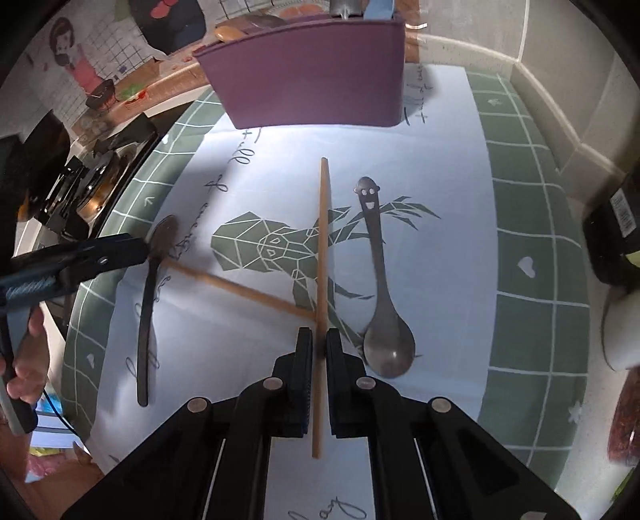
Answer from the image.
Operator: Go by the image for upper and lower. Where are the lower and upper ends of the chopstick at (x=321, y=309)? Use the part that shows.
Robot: (x=317, y=458) and (x=325, y=157)
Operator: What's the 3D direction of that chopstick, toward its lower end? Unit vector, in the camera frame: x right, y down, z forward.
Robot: x=-0.03, y=0.91, z=-0.42
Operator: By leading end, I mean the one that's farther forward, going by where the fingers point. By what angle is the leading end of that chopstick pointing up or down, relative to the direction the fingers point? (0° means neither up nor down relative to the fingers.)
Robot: Up by 53°
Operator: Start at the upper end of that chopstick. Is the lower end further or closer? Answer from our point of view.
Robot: Closer
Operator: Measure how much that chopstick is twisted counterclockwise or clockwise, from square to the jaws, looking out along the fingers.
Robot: Clockwise by 2°
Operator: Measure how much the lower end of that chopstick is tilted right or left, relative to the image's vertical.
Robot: Left by 2°
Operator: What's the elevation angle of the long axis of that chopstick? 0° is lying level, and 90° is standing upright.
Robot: 1°
